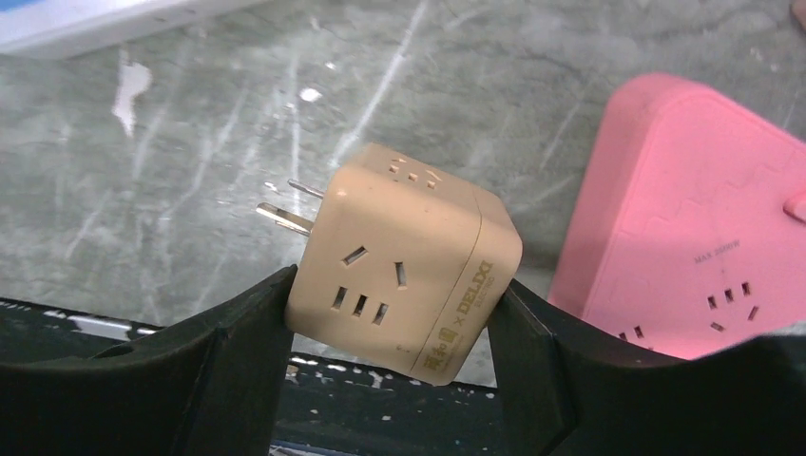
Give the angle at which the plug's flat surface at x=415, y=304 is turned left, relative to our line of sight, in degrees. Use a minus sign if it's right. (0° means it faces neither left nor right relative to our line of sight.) 3
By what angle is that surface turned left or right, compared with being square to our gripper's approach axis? 4 degrees left
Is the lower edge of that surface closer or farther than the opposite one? farther
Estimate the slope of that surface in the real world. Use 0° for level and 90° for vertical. 1 degree
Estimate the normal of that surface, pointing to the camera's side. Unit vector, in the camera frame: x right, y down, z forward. [-0.08, 0.31, -0.95]
